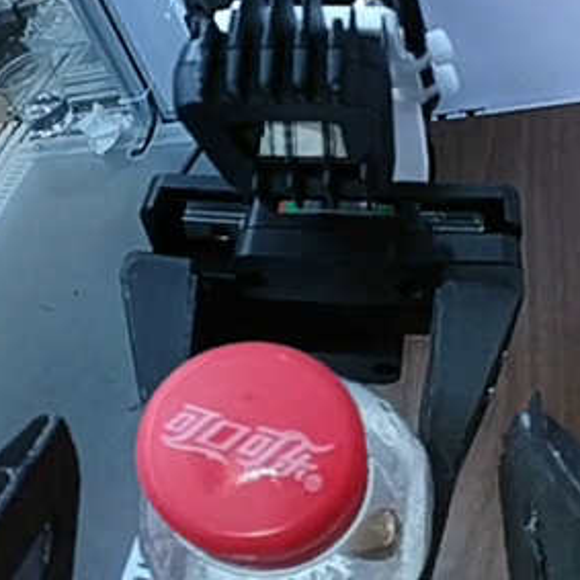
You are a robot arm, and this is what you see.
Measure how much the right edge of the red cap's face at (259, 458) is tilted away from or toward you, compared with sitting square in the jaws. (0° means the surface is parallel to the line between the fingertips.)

Toward me by 4°

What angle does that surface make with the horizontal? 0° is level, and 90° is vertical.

19°

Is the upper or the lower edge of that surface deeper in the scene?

The upper edge

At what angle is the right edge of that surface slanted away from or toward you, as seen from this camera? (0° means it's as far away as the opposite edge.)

Toward me by 7°

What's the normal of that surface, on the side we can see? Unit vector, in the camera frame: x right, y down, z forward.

x=-0.07, y=-0.41, z=-0.91

